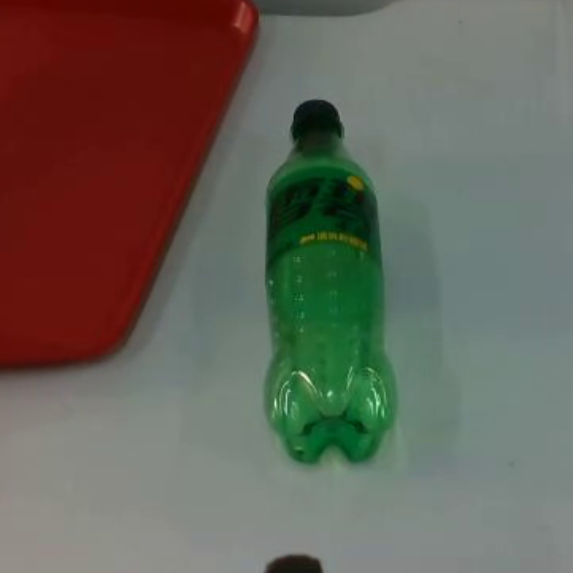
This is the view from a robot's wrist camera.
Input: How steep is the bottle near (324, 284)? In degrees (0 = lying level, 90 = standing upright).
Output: 7 deg
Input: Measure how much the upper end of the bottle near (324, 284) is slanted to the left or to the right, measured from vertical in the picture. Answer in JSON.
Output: {"direction": "left", "degrees": 3}
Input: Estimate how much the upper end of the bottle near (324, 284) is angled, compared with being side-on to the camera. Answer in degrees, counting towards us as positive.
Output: -39
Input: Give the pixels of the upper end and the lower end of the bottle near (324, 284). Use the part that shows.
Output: (316, 100) and (332, 462)
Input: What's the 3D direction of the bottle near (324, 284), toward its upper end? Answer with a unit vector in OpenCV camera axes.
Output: (-0.01, -0.79, 0.61)
